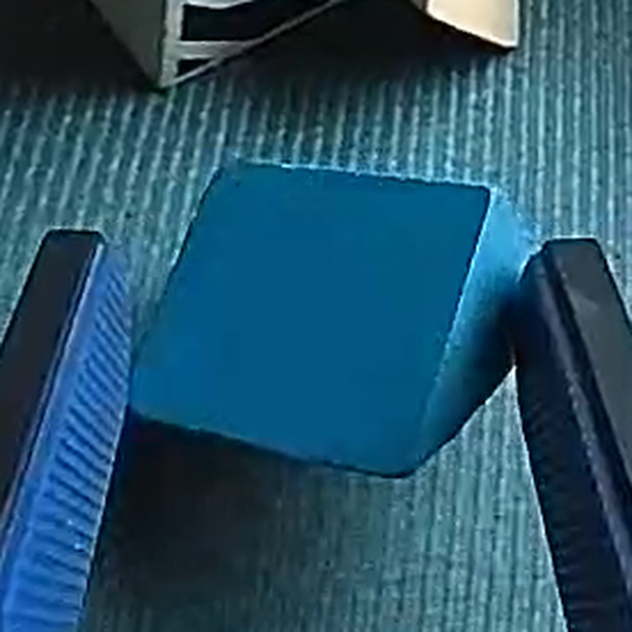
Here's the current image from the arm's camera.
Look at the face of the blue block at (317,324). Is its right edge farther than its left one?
no
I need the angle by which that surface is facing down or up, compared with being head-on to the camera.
up by 18°
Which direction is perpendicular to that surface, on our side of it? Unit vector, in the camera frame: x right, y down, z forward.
[-0.31, -0.30, -0.90]
